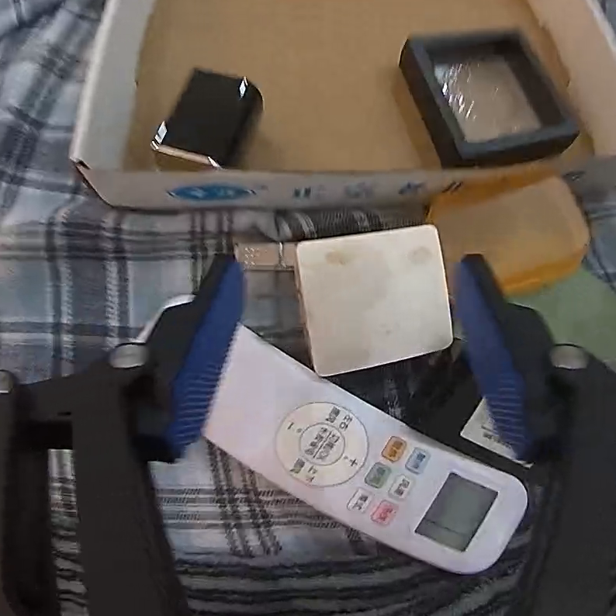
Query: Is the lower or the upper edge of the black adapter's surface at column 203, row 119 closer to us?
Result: the lower edge
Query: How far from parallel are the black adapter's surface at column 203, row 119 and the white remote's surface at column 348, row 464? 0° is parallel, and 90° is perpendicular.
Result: 6 degrees
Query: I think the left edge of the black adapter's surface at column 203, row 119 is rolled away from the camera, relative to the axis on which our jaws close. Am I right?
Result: no
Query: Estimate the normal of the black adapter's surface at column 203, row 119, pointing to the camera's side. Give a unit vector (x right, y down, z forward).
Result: (0.08, -0.22, -0.97)
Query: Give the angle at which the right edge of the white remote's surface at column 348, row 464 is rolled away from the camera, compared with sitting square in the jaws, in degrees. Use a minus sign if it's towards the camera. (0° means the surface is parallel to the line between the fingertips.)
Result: 2
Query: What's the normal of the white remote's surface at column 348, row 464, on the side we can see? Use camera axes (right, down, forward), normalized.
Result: (-0.02, -0.23, -0.97)
